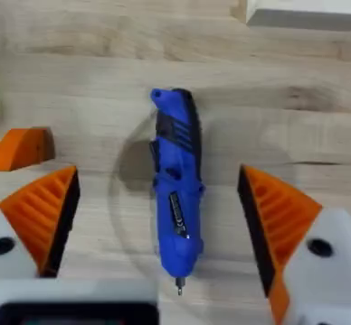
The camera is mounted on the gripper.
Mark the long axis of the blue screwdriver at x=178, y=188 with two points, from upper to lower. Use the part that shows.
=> x=177, y=88 and x=179, y=294
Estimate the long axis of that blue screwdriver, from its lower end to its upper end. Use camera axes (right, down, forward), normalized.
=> x=-0.01, y=-1.00, z=-0.04
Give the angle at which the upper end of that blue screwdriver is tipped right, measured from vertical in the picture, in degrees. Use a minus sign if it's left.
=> -1
